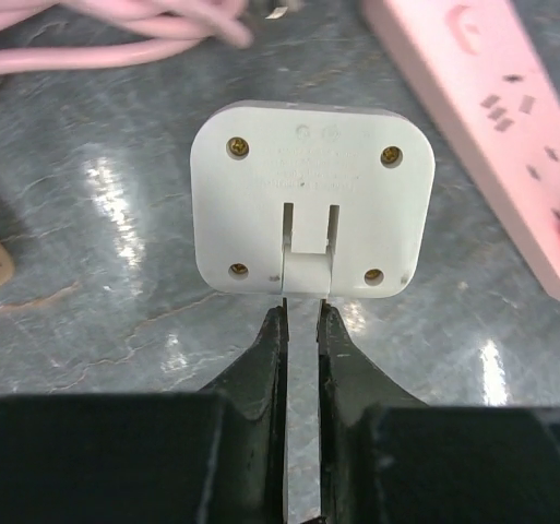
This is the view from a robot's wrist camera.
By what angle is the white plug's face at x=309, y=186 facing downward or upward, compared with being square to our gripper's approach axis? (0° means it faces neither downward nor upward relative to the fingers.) Up by 20°
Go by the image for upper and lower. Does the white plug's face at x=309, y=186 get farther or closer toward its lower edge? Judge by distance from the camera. Farther
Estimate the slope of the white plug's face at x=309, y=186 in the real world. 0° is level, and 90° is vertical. 18°
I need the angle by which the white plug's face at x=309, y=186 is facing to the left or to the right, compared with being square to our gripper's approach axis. Right by 3°
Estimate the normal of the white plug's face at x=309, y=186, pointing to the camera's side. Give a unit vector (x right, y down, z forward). (-0.02, 0.50, -0.87)
